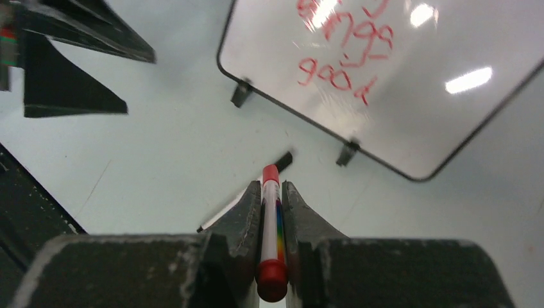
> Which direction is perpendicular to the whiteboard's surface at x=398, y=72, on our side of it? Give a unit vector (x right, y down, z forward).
x=-0.36, y=0.44, z=-0.82
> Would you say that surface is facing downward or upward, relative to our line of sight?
down
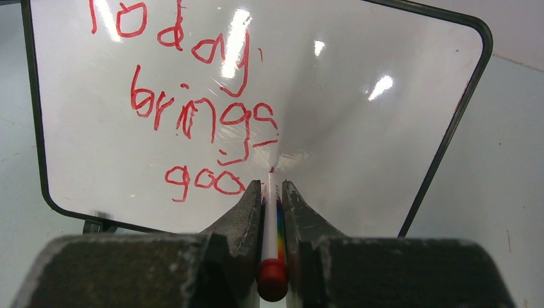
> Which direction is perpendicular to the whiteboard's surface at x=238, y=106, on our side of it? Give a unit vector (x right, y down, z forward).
x=-0.06, y=0.35, z=-0.93
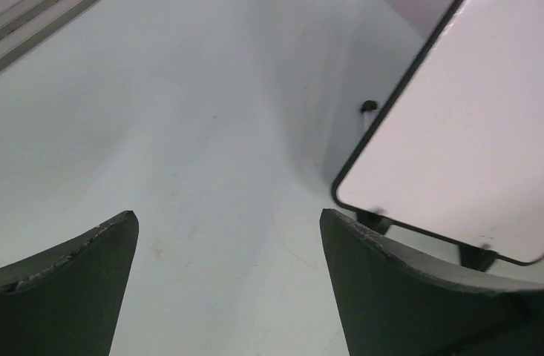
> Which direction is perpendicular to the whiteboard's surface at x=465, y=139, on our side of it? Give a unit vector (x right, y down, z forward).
x=0.21, y=0.50, z=-0.84
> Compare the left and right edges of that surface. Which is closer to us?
left
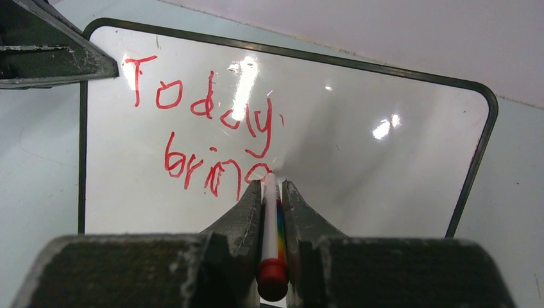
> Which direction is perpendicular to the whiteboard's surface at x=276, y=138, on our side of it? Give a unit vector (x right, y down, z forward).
x=-0.11, y=0.18, z=-0.98
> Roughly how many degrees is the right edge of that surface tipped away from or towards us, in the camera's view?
towards by 5 deg
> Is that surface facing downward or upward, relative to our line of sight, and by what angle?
down by 7 deg
